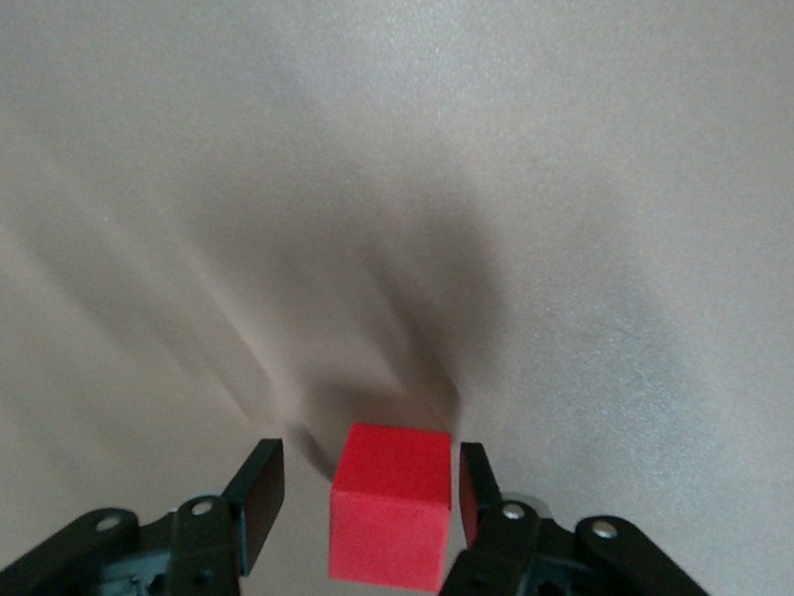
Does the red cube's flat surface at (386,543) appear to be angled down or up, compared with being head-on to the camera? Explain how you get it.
Normal (right, down, forward): [-0.11, 0.21, -0.97]
Result: down
